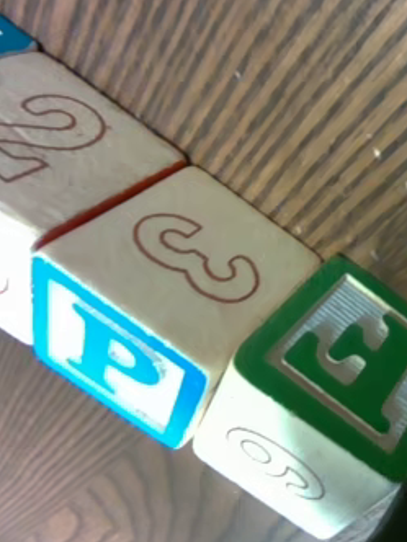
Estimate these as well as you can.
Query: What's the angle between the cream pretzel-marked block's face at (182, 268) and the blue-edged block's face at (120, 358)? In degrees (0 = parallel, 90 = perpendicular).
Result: 78 degrees
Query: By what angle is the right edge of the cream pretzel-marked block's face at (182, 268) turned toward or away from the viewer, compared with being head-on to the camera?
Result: away by 2 degrees
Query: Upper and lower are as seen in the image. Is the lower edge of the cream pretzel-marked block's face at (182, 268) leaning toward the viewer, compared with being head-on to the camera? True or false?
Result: true
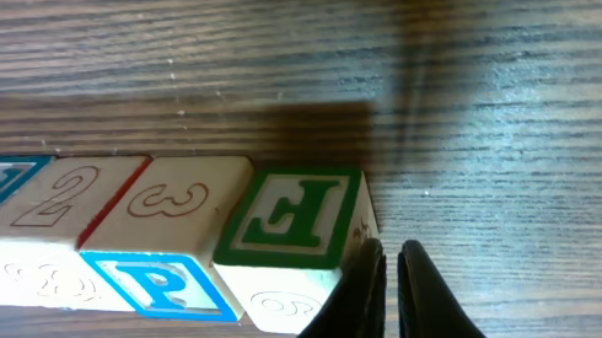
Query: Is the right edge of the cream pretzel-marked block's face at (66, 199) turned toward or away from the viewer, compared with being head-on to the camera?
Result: toward
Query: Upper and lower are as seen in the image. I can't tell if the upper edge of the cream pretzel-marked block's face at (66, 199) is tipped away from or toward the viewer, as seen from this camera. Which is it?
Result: away
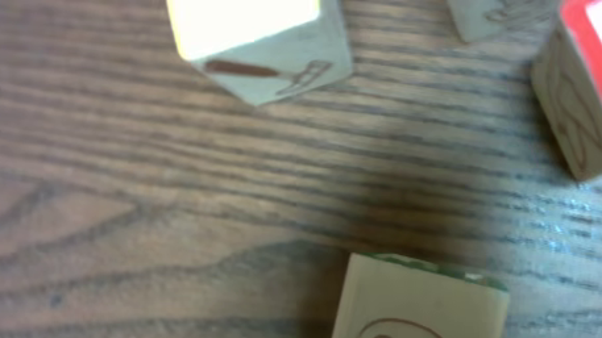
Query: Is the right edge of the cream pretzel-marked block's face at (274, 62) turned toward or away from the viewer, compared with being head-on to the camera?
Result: away
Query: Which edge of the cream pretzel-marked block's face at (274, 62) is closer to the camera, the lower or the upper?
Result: upper
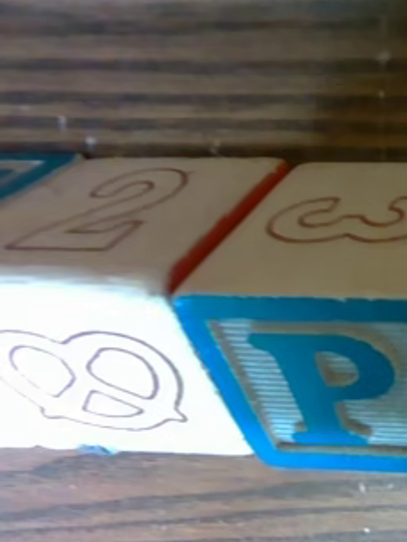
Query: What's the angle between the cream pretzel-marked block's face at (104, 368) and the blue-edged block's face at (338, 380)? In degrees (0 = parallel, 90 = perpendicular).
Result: 1 degree
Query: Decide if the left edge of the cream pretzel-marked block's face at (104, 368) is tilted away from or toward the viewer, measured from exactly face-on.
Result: away
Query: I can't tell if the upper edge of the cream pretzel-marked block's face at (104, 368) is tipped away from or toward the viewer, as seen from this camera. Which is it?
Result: toward
